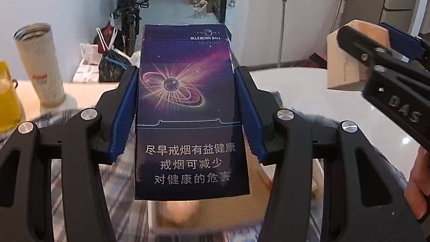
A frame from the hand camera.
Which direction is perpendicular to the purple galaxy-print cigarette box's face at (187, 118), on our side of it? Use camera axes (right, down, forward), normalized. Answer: [0.16, -0.27, -0.95]
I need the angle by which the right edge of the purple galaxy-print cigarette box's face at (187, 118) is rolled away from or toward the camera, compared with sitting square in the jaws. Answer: away by 2 deg
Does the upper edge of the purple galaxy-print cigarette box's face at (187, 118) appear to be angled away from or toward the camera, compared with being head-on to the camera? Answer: away
